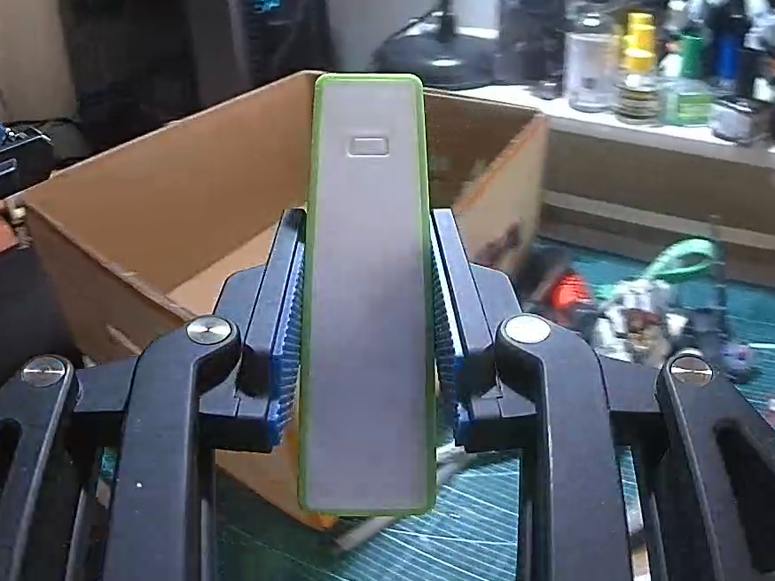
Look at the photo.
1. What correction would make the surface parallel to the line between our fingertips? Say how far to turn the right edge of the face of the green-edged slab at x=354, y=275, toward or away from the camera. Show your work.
Normal (right, down, forward): [0.02, -0.23, -0.97]
Line between the fingertips: [1.00, -0.01, 0.05]
Result: turn it 2° away from the camera
